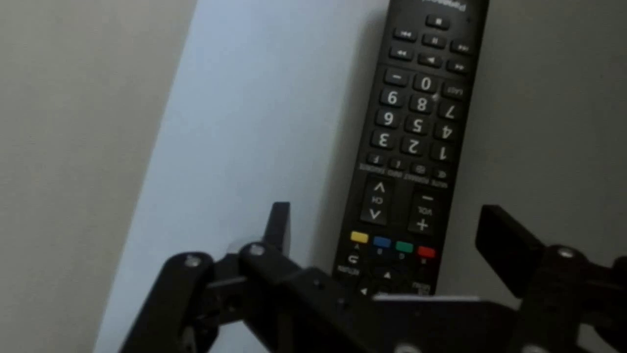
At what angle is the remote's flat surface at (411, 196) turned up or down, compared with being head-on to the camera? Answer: Up by 3°.
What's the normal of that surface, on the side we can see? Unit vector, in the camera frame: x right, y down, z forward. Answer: [0.04, -0.11, -0.99]
